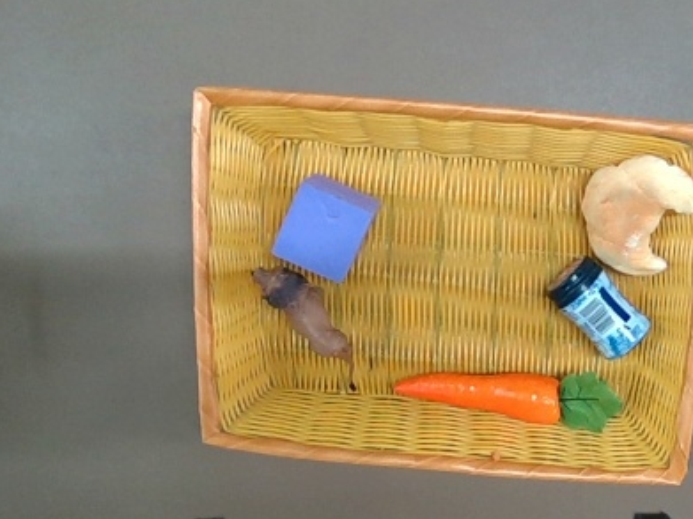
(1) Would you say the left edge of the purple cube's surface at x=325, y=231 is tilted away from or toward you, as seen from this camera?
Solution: away
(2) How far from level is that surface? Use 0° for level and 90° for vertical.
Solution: 4°
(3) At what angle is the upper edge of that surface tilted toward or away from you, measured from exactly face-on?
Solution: 5° toward
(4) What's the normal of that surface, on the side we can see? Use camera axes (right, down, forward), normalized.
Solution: x=-0.14, y=0.13, z=-0.98
